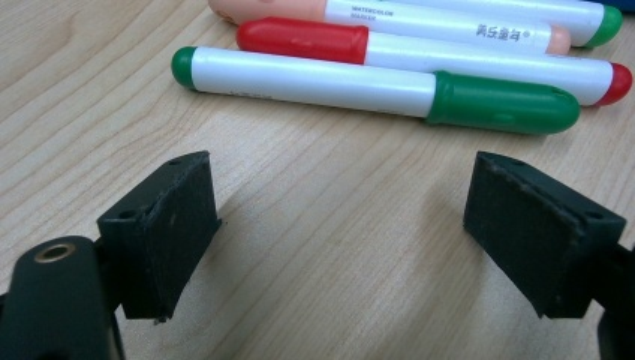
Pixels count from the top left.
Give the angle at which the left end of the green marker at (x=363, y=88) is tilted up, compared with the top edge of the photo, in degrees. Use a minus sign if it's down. 8
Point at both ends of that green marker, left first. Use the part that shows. (x=172, y=64) and (x=577, y=117)
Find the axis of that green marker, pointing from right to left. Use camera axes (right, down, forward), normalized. x=-0.98, y=-0.15, z=0.08
